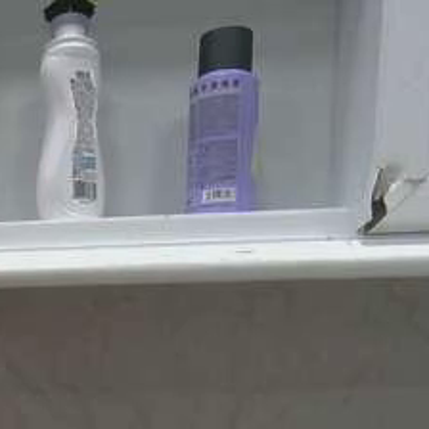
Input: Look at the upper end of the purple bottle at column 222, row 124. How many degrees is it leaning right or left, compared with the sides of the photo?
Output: 0 degrees
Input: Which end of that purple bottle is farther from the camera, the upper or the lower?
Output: Upper
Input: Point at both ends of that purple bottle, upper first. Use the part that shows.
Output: column 222, row 27 and column 222, row 212
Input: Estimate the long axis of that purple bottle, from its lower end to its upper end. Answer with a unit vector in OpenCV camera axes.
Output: (-0.05, -0.98, 0.20)
